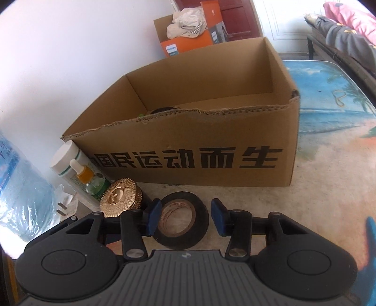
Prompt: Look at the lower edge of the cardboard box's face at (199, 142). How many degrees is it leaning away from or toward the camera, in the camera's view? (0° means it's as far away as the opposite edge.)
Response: Away from the camera by 49°

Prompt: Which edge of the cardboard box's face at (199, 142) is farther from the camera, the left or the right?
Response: The left edge

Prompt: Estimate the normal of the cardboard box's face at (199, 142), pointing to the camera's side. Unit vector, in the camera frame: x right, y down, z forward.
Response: [-0.26, 0.77, -0.58]

